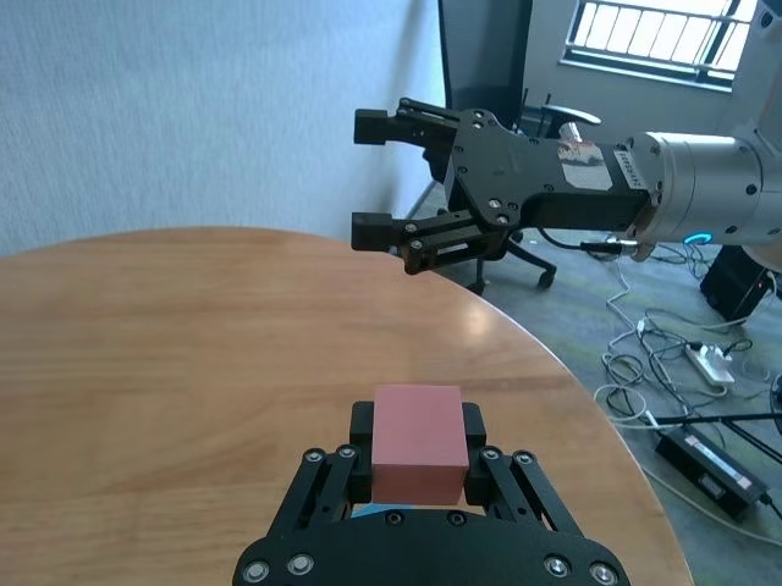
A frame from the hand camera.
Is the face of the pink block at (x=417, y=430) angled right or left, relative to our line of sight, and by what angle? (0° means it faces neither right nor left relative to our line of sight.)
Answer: 3° right
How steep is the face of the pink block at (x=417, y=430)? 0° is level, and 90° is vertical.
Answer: 7°
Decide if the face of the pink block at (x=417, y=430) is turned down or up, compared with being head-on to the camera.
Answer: up
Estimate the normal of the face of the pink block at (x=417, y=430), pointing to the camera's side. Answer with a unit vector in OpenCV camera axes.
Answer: [0.00, -0.84, -0.55]
